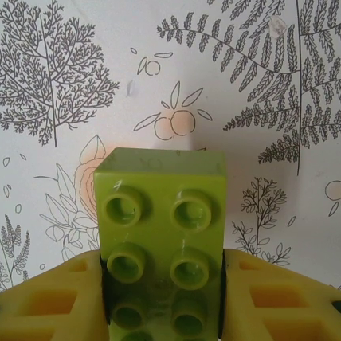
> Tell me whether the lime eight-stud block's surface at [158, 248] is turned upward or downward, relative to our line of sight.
Downward
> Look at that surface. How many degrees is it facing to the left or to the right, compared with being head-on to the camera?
To the left by 5°
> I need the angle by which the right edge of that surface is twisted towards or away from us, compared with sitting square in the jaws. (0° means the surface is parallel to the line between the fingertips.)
Towards us by 5°
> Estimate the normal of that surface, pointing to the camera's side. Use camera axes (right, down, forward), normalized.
x=-0.04, y=0.31, z=-0.95
